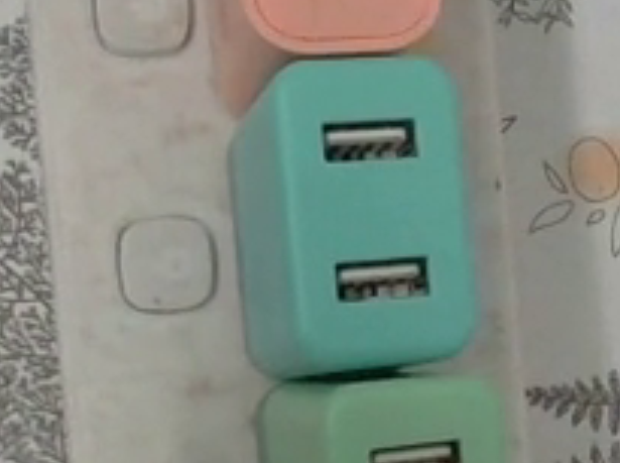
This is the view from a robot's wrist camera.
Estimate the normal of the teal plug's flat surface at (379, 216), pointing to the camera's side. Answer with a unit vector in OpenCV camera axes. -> (0.14, -0.14, -0.98)
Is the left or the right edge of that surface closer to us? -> the left edge
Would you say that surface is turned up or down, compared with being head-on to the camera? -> up
